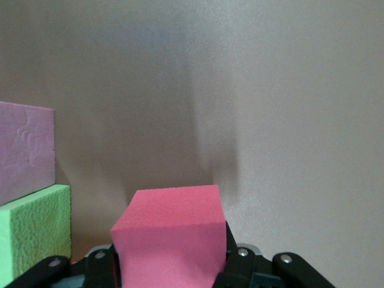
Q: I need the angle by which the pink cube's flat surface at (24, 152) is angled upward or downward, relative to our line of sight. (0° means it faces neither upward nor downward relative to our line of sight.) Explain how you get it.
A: Normal (right, down, forward): (1.00, 0.01, 0.00)
Result: Downward by 2°.
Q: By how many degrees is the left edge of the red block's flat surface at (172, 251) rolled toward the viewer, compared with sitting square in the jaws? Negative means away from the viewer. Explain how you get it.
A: Normal (right, down, forward): (0.01, 0.12, -0.99)
Line between the fingertips: (1.00, -0.01, 0.00)
Result: 0
